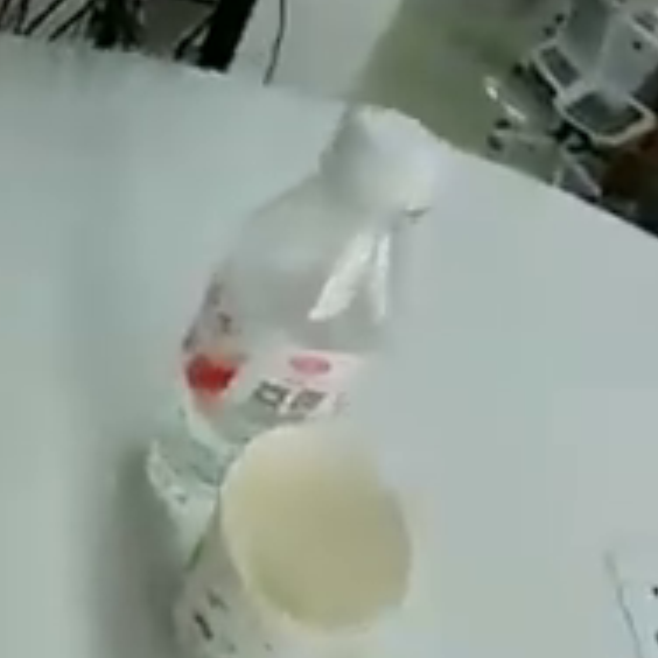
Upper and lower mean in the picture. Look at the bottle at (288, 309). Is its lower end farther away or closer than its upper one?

farther away

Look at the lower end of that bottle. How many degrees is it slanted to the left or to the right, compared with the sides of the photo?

34 deg left

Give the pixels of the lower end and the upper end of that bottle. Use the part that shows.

(161, 500) and (416, 122)

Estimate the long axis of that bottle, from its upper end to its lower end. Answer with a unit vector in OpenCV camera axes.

[-0.52, 0.72, 0.46]

